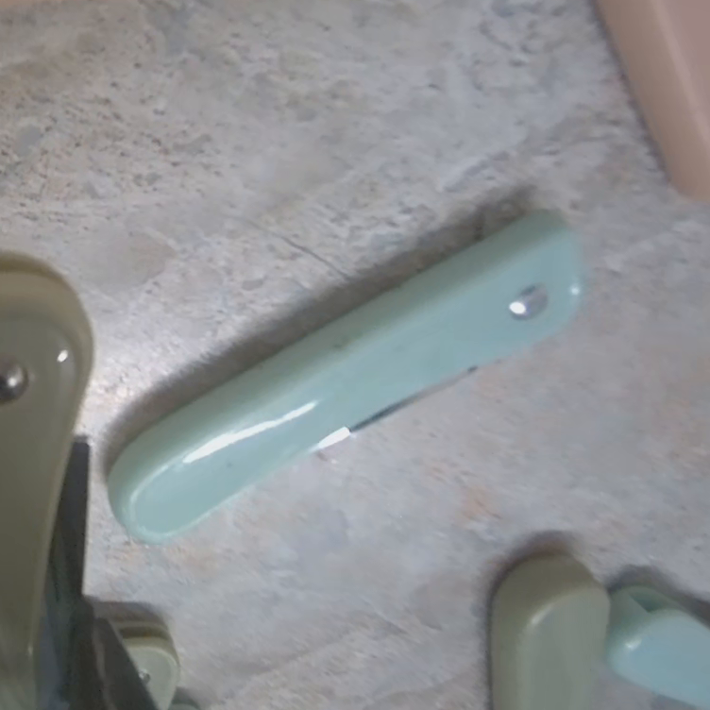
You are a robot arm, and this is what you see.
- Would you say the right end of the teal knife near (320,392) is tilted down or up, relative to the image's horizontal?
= up
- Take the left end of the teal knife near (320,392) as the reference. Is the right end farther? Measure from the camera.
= yes
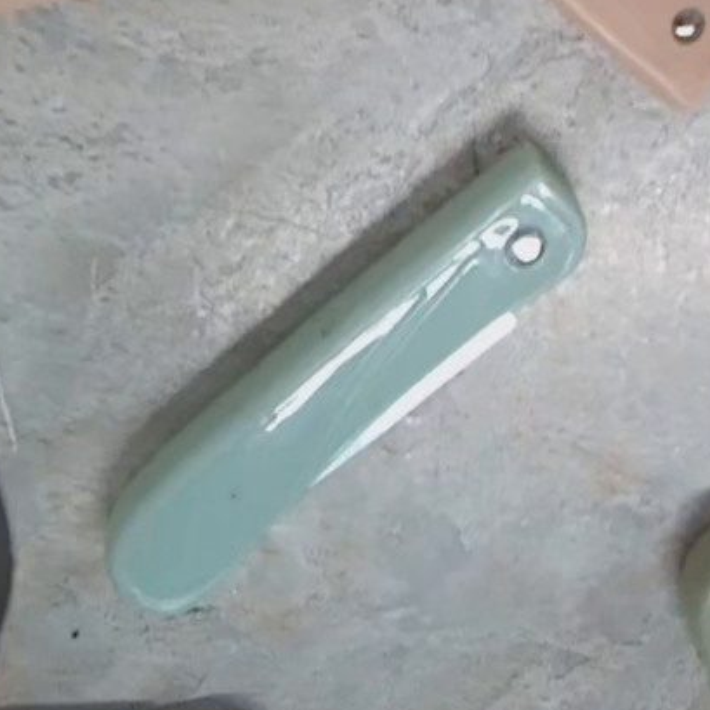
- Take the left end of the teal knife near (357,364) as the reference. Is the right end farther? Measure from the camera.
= no
